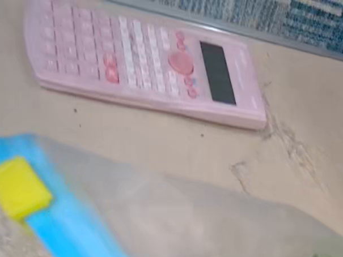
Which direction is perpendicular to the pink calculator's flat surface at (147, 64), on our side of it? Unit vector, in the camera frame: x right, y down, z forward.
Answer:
[0.11, -0.71, -0.70]
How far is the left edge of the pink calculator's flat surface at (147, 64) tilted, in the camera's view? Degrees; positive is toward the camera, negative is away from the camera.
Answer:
9
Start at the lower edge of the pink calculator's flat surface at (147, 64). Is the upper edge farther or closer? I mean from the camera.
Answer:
Farther.
